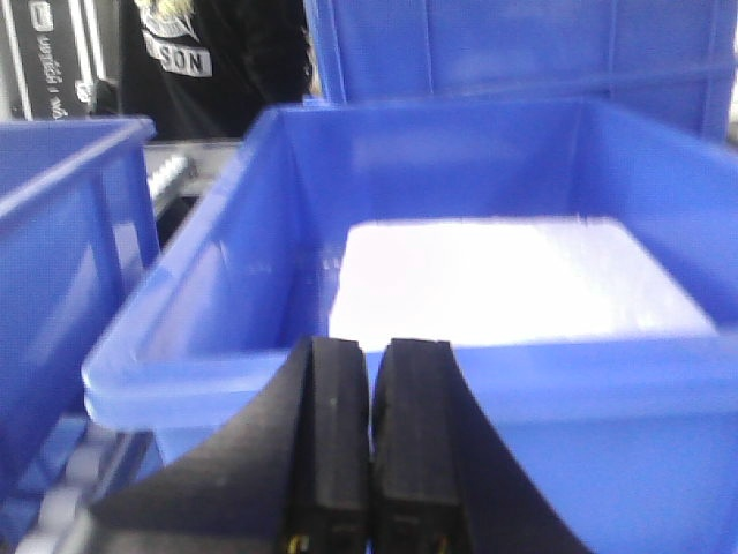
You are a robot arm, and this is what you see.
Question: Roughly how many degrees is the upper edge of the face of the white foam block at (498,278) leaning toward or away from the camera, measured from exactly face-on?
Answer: away by 64 degrees

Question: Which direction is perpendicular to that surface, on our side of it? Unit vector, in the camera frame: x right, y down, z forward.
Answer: x=-0.03, y=-0.90, z=-0.44

